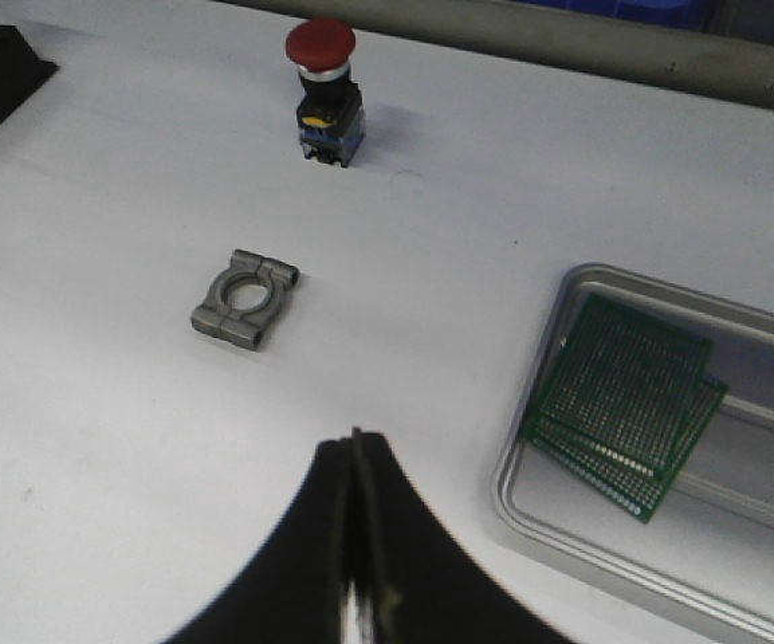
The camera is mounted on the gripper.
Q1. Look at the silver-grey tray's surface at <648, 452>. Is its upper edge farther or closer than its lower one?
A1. Farther

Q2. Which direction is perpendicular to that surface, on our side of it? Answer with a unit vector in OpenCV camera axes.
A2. (-0.02, -0.54, -0.84)

